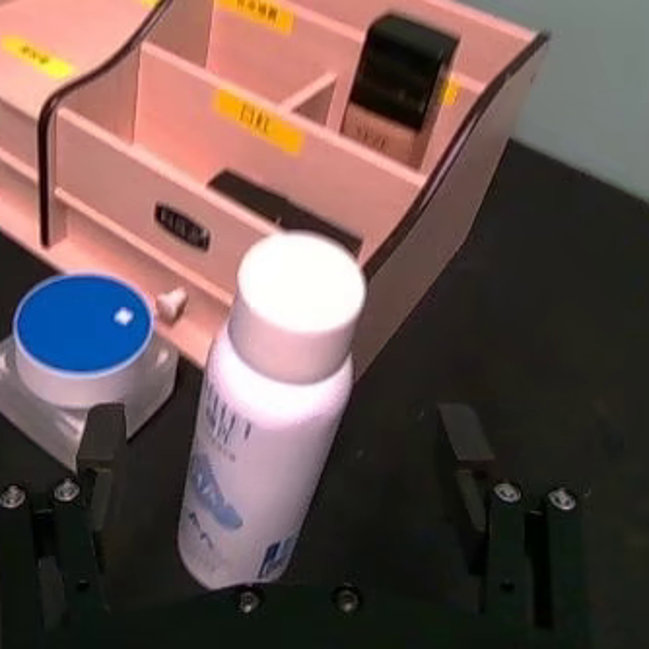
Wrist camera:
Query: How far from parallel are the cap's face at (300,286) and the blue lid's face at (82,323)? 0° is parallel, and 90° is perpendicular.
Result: 9 degrees
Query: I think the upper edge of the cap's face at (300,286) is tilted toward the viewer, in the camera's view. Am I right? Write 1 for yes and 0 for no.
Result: 0
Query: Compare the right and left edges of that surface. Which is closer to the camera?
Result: The left edge
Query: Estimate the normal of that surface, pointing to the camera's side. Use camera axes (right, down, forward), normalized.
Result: (0.19, -0.54, -0.82)
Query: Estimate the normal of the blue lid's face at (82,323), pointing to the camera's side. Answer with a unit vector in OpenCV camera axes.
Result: (0.18, -0.66, -0.73)
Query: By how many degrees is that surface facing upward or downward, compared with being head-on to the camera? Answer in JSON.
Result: {"direction": "up", "degrees": 41}
